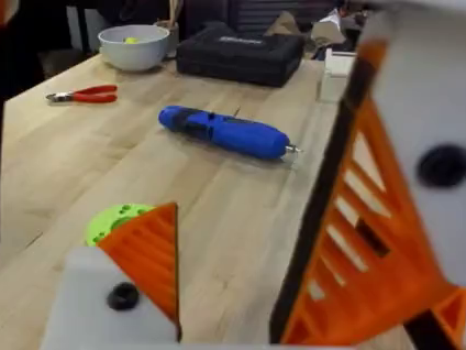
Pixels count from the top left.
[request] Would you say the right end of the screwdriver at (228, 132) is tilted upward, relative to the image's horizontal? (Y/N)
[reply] N
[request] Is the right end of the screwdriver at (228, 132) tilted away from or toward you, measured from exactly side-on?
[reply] toward
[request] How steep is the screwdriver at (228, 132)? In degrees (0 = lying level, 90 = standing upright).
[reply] 2 degrees
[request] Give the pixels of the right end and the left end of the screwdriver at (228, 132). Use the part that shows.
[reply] (300, 152) and (159, 114)
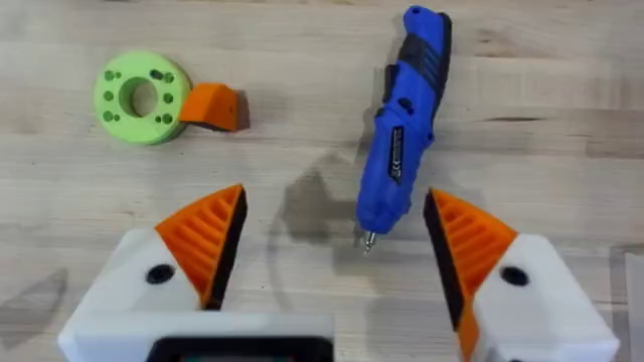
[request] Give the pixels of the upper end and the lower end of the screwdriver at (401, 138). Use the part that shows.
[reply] (438, 9) and (367, 254)
